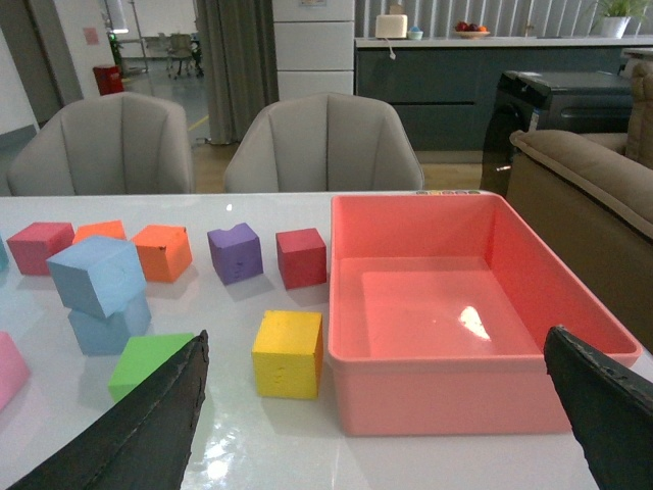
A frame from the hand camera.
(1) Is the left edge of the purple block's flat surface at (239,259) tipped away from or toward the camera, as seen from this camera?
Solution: toward the camera
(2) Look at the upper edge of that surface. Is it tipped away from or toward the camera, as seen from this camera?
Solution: toward the camera
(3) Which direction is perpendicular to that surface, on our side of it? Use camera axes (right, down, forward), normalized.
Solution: [0.49, 0.45, -0.75]
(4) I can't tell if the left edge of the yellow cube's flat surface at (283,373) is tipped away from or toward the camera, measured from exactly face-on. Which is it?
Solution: away from the camera
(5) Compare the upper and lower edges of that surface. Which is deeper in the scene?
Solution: the lower edge
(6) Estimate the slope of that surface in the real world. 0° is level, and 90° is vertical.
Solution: 90°
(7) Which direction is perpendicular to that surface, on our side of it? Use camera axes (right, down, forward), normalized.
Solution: [-0.13, 0.49, -0.86]
